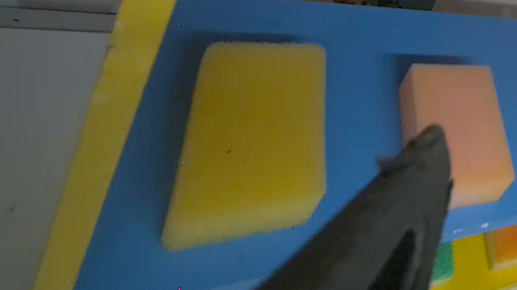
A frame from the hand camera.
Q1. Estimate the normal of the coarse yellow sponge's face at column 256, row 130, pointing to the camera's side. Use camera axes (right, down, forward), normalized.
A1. [0.15, -0.50, -0.85]

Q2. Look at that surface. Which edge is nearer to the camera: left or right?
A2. the left edge

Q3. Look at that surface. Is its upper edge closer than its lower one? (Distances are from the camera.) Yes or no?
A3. no

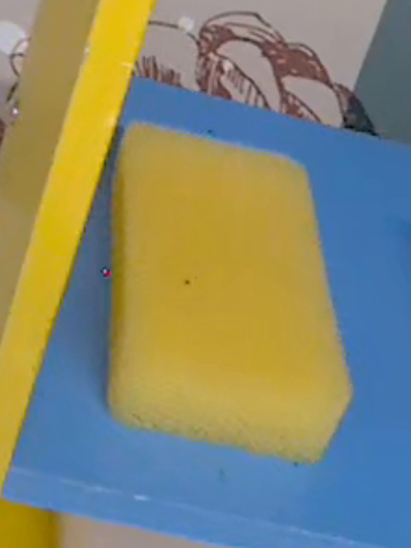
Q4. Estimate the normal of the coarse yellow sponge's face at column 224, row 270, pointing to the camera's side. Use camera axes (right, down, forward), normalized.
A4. [0.28, -0.71, -0.65]

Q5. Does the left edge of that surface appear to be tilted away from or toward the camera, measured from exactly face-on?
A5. toward the camera

